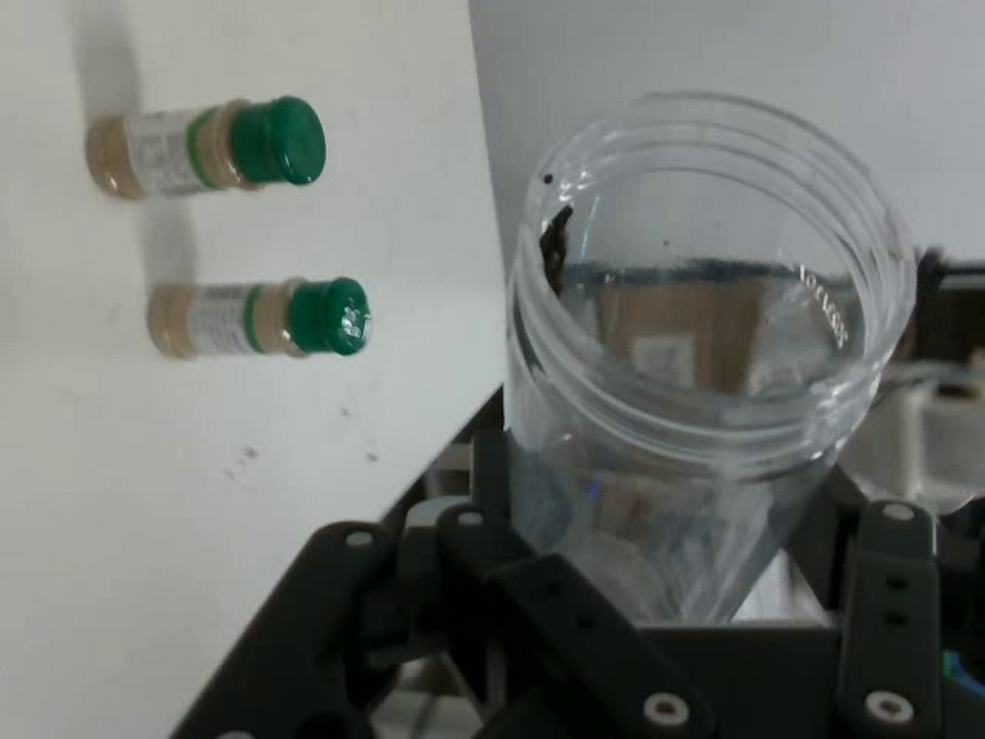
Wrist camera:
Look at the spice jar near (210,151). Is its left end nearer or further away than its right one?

Further away

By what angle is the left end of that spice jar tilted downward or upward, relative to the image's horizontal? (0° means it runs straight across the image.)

Downward by 7°

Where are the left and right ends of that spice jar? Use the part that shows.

(88,166) and (324,137)

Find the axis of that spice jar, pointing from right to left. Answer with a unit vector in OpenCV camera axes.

x=-0.93, y=0.02, z=0.38

